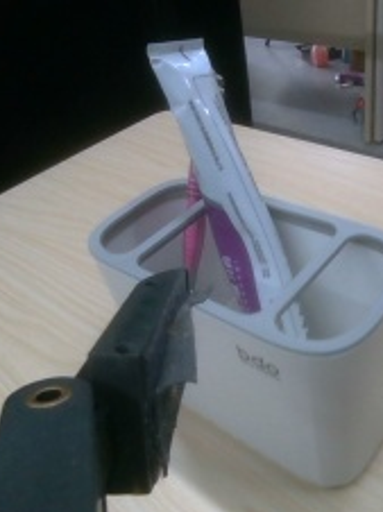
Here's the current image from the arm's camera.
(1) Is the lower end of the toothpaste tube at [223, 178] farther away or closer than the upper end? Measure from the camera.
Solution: Farther away.
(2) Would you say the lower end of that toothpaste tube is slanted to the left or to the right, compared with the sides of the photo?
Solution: To the right.
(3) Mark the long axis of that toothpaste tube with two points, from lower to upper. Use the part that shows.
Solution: [268, 306] and [173, 36]
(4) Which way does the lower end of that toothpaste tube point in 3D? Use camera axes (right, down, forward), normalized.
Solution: (0.35, 0.89, 0.30)
